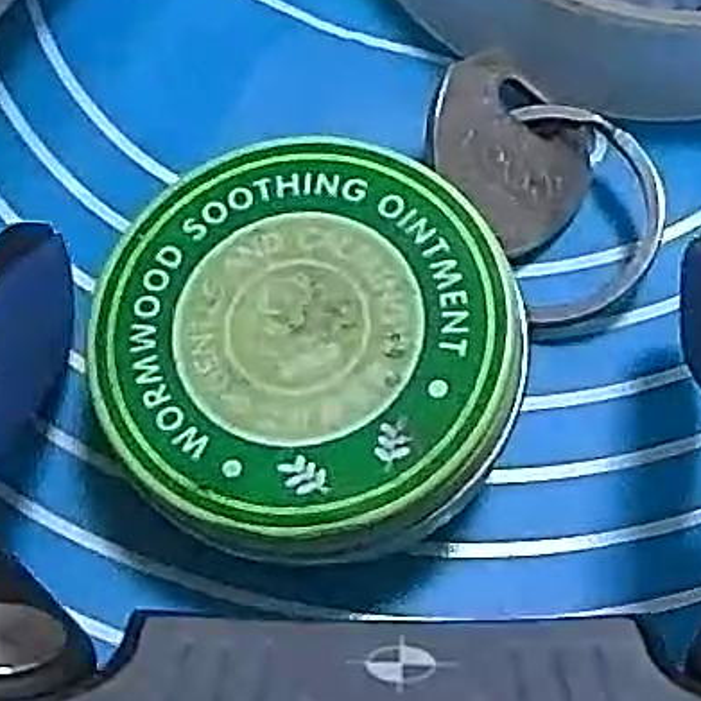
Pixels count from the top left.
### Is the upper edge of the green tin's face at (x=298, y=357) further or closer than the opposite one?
further

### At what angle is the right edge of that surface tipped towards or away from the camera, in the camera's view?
8 degrees towards

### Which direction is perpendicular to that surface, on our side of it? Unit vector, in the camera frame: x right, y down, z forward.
[-0.09, -0.33, -0.94]

